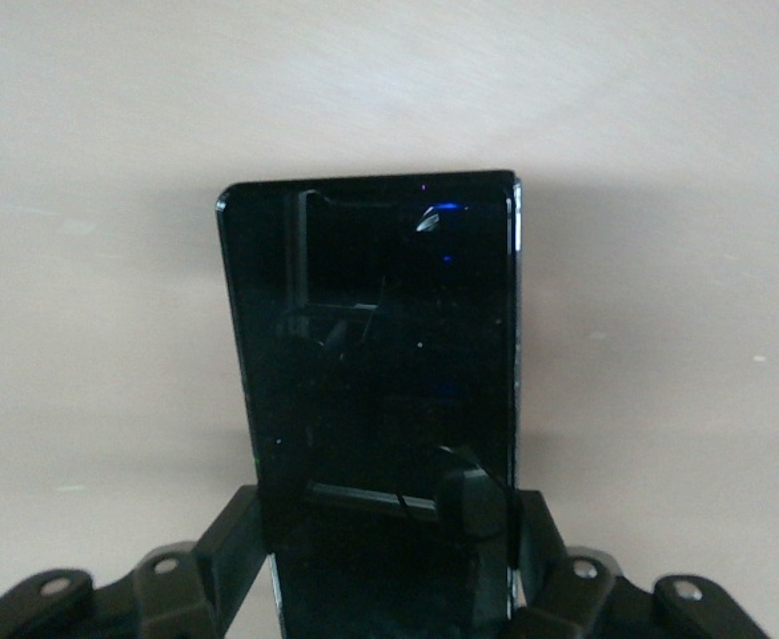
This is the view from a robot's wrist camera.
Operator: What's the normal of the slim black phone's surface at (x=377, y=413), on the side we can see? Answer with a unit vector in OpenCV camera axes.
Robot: (-0.18, 0.28, -0.94)
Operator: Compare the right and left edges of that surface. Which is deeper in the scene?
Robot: Left.
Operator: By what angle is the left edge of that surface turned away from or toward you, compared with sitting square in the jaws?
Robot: Away by 7°.
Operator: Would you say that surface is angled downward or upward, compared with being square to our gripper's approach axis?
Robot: Down.
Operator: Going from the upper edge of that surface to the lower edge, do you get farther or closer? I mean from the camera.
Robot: Farther.
